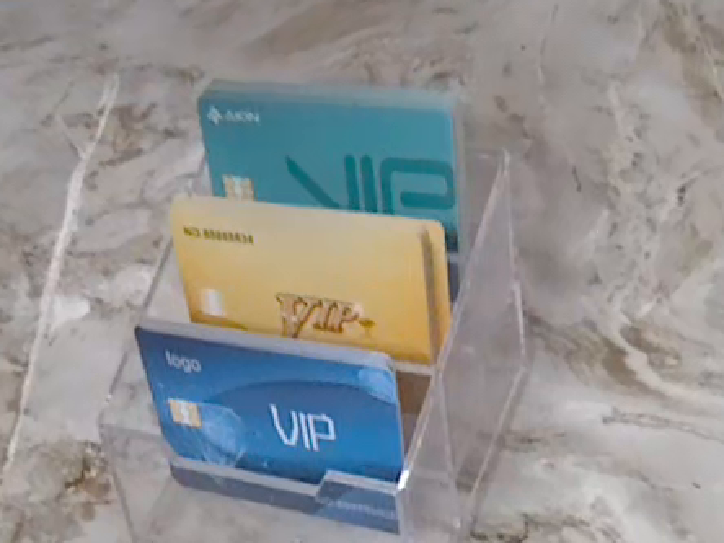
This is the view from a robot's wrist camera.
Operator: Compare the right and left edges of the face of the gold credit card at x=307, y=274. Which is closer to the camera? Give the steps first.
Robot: Normal (right, down, forward): (-0.48, -0.04, -0.88)
Result: the right edge
